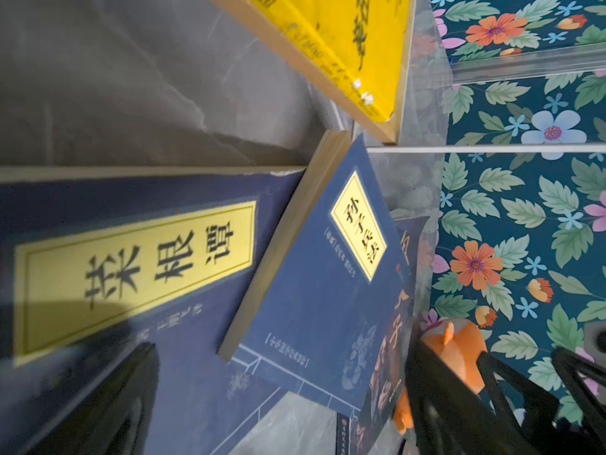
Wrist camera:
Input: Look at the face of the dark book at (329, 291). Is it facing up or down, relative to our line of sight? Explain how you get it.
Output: Normal (right, down, forward): (0.77, 0.26, -0.58)
Result: Down.
